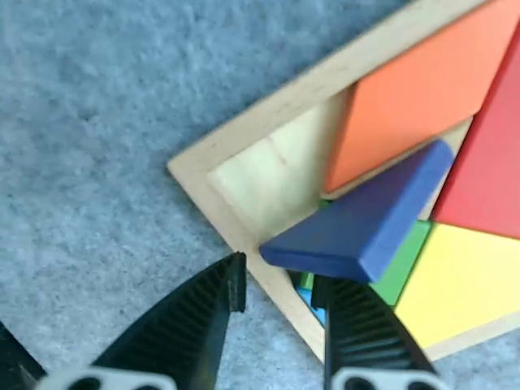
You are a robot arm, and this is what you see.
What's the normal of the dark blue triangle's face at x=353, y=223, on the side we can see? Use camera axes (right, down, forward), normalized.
x=-0.61, y=-0.75, z=-0.27

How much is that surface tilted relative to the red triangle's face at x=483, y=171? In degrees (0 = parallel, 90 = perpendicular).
87 degrees

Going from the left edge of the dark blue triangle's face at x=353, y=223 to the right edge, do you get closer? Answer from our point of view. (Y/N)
Y

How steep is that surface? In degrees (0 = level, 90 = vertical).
88 degrees

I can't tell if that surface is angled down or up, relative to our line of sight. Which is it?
up

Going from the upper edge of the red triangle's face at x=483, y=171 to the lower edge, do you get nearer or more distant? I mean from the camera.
more distant

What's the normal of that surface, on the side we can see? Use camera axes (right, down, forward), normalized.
x=-0.04, y=0.42, z=-0.91

